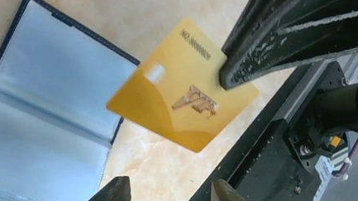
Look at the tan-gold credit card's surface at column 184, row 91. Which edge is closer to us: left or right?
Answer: The left edge.
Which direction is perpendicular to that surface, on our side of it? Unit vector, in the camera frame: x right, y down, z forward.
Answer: x=0.43, y=0.46, z=-0.77
